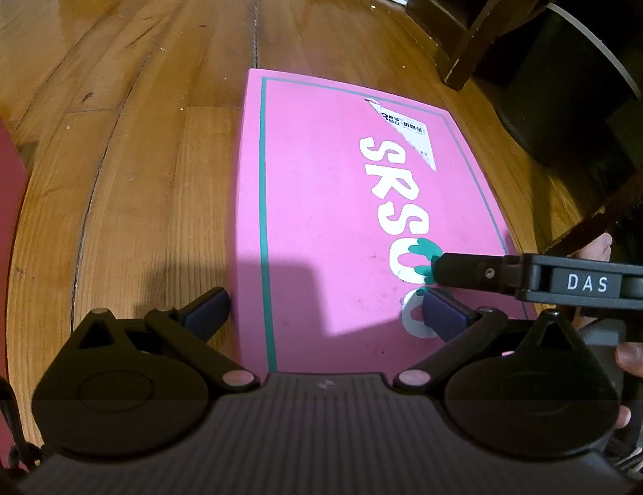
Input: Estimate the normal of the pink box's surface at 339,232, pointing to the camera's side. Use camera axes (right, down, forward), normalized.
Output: x=0.29, y=-0.44, z=-0.85
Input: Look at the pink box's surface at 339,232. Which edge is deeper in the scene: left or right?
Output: the right edge
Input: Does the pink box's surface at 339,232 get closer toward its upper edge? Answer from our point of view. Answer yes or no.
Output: no
